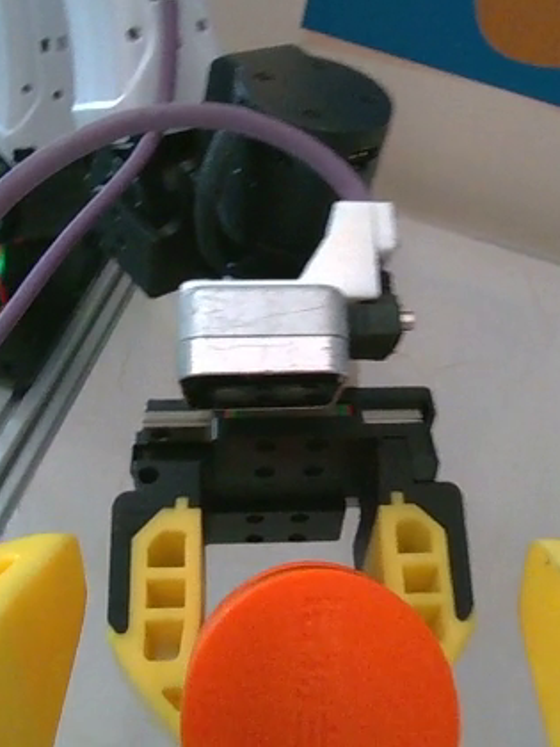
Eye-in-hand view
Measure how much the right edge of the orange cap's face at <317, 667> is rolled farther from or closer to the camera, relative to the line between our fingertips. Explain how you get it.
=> Normal (right, down, forward): [0.03, -0.26, -0.97]
Line between the fingertips: [1.00, 0.01, -0.03]
Result: 3° farther from the camera
